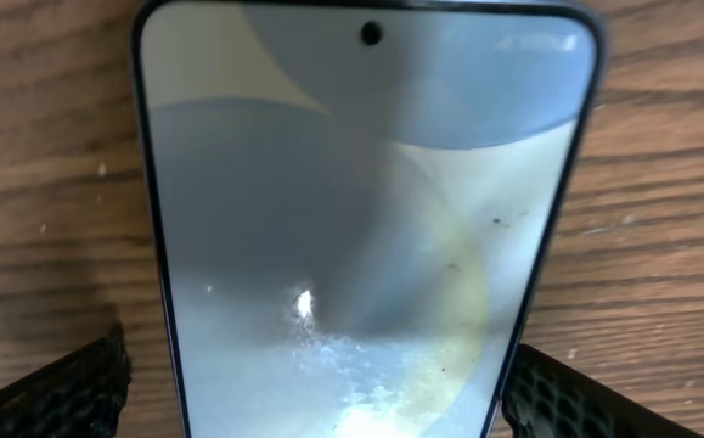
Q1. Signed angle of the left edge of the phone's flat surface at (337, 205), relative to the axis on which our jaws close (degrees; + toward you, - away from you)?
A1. 1

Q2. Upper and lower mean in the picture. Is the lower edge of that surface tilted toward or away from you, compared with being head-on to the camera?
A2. Away from me.

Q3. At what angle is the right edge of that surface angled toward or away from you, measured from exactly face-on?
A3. 4 deg away from me.

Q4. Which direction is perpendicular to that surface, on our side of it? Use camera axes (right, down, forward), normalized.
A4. x=0.10, y=0.40, z=-0.91

